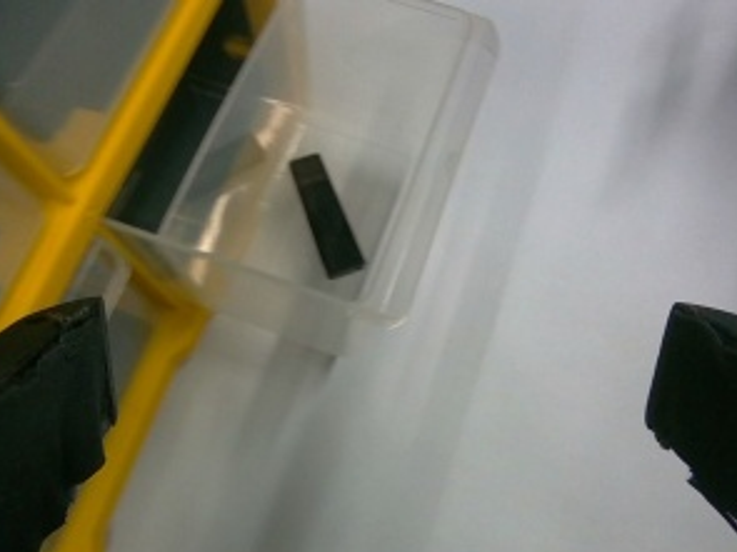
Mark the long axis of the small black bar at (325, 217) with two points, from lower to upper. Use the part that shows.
(347, 275) and (303, 157)
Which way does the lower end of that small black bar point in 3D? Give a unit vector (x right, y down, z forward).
(0.34, 0.89, -0.31)
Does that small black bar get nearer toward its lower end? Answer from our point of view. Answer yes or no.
yes
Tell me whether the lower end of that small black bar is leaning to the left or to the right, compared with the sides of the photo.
right
